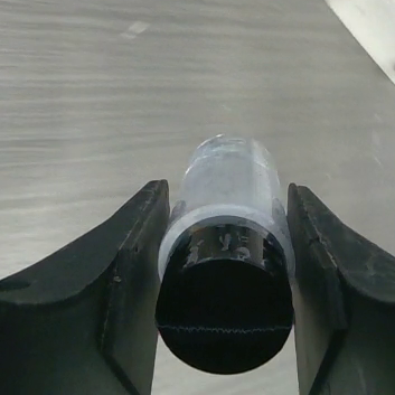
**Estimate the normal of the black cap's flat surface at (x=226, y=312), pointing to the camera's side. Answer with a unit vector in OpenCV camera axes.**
x=-0.08, y=0.33, z=-0.94

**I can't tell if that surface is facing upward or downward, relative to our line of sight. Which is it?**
down

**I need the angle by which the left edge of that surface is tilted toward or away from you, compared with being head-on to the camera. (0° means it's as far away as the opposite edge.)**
away by 2 degrees

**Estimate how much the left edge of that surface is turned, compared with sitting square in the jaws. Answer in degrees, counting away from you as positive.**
1

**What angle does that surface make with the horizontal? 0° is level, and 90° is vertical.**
34 degrees

